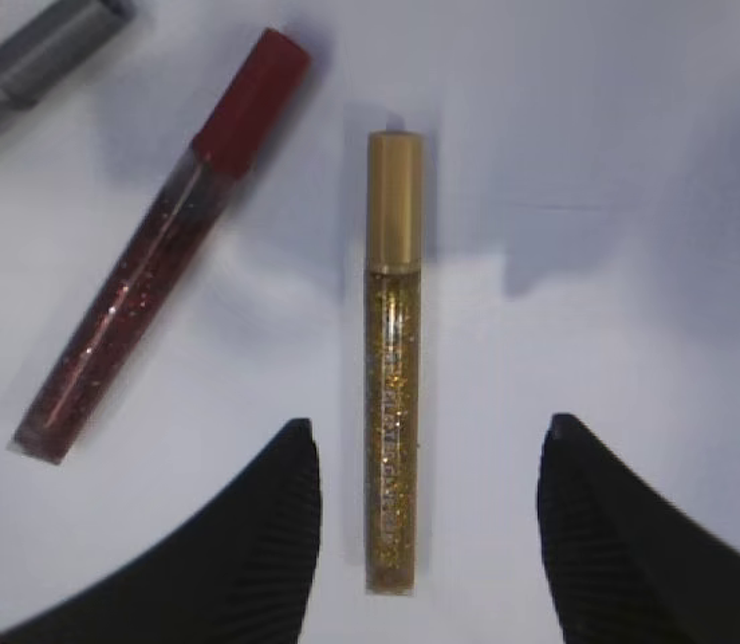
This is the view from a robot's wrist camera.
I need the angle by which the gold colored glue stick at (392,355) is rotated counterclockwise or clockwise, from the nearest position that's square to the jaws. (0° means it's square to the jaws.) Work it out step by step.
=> Ends: upper (393,132); lower (391,594)
Axis, lower to upper (right, down, forward): [-0.01, -0.94, -0.34]
Fingers: [0.06, -0.45, 0.89]
Result: CW by 1°
